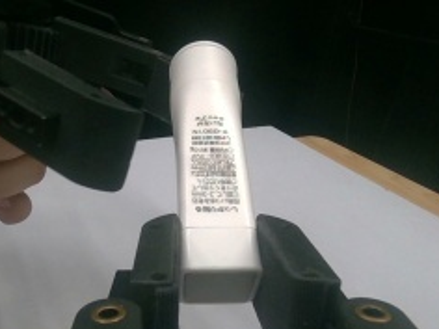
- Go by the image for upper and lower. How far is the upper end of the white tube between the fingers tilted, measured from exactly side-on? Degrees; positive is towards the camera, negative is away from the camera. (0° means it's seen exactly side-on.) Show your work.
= Ends: upper (204, 41); lower (222, 303)
Axis, lower to upper (right, down, forward): (-0.06, -0.74, 0.67)
Result: -45
